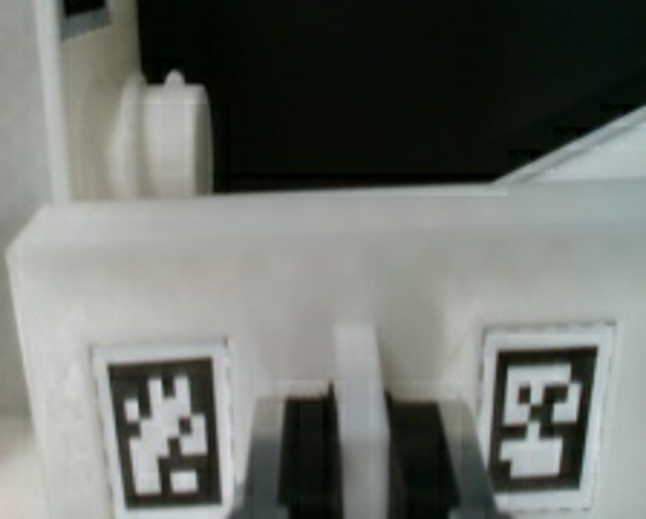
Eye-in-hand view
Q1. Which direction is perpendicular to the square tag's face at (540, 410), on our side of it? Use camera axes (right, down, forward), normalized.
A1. (0.02, 0.35, -0.94)

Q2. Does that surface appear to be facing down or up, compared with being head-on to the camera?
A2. down

